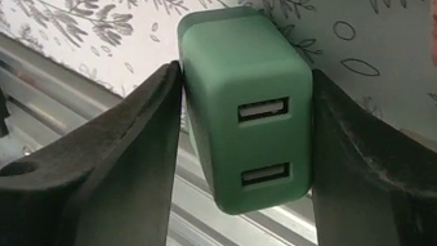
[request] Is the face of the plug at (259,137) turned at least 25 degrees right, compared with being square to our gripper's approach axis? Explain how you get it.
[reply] Normal (right, down, forward): [0.16, 0.51, -0.84]
Fingers: [0.04, -0.88, 0.47]
Result: no
